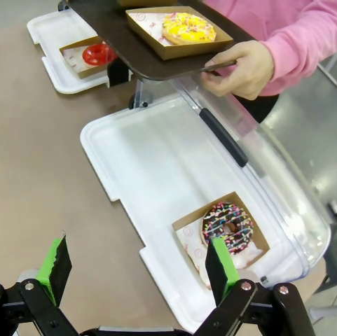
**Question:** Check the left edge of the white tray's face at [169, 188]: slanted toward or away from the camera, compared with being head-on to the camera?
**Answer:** Toward

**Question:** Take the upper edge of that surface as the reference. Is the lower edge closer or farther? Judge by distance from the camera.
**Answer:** Closer

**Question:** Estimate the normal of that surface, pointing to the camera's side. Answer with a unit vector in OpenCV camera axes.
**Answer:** (0.18, -0.49, -0.85)

